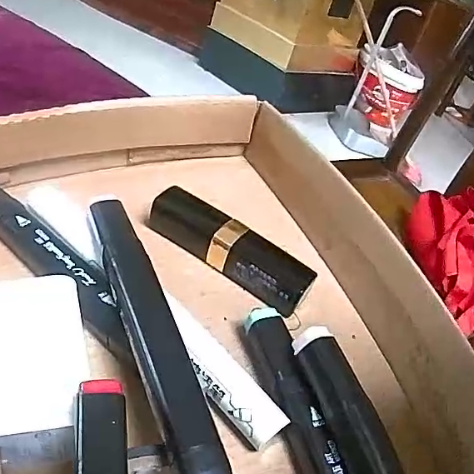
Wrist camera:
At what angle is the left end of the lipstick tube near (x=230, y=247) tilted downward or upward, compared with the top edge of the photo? 34 deg up.
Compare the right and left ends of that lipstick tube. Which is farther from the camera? Left.
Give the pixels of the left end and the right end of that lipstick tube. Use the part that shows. (x=154, y=199) and (x=303, y=299)
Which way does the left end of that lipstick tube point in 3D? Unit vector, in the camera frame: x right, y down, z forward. [-0.81, -0.54, 0.25]
